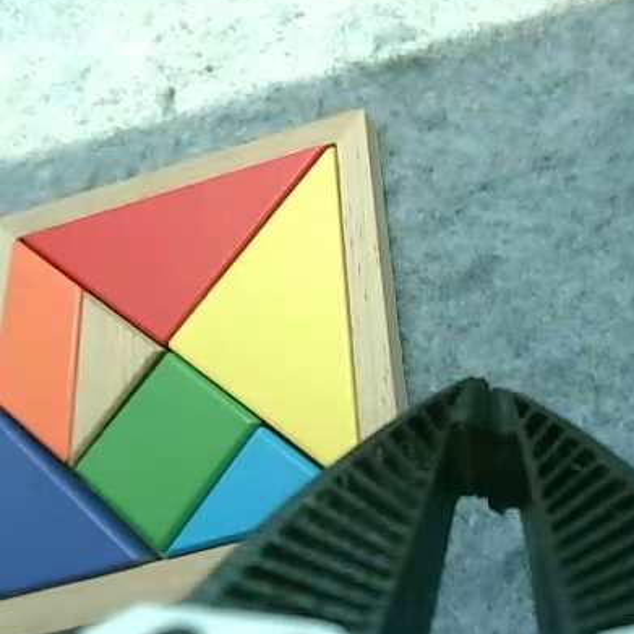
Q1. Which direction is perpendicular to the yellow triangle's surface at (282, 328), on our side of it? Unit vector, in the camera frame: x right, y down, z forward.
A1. x=-0.46, y=-0.36, z=-0.82

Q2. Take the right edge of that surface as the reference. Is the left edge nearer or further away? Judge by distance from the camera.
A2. Further away

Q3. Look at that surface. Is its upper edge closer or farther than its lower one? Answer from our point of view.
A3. Farther

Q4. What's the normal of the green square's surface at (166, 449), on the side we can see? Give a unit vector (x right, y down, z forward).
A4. x=-0.47, y=-0.34, z=-0.82

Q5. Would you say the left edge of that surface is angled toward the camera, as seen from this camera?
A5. Nope

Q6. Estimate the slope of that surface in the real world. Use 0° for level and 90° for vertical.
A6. 1°

